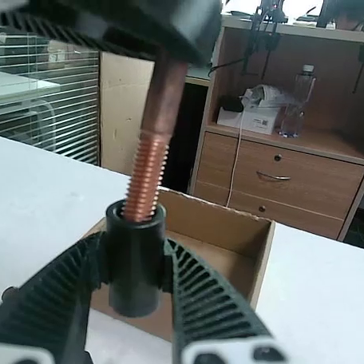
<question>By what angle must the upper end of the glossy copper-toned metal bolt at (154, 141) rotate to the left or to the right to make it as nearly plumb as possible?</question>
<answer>turn it 6° left</answer>
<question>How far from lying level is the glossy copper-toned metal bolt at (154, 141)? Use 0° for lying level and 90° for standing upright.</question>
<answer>79°</answer>
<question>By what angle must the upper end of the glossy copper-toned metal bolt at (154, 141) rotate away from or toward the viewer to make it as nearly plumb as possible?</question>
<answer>turn it 9° toward the viewer</answer>
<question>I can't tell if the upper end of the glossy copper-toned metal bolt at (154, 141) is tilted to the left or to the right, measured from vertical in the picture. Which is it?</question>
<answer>right</answer>
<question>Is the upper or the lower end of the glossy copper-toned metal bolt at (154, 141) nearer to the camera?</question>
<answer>upper</answer>
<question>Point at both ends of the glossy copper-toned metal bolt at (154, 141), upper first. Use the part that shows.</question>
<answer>(172, 54) and (136, 222)</answer>
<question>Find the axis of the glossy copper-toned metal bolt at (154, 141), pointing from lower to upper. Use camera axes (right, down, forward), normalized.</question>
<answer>x=0.23, y=-0.93, z=-0.27</answer>
